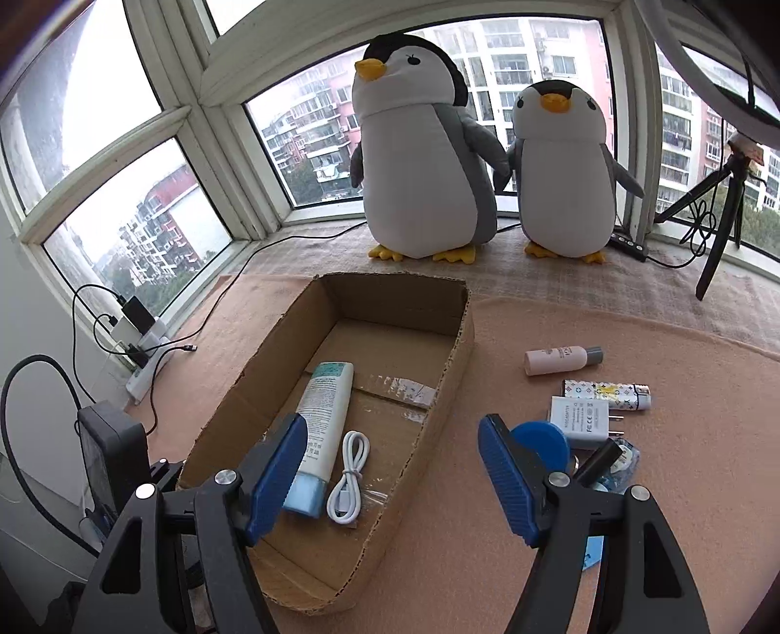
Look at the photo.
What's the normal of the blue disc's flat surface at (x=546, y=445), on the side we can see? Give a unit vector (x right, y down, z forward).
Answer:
[-0.58, -0.25, -0.78]
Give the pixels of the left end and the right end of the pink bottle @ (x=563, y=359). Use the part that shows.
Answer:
(x=523, y=364) and (x=603, y=354)
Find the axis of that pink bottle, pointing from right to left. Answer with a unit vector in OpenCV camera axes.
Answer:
[-0.98, 0.11, 0.18]
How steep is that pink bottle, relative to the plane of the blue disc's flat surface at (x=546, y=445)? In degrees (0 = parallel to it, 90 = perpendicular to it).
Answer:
23°
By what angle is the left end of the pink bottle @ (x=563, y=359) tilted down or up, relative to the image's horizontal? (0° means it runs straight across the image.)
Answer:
7° down
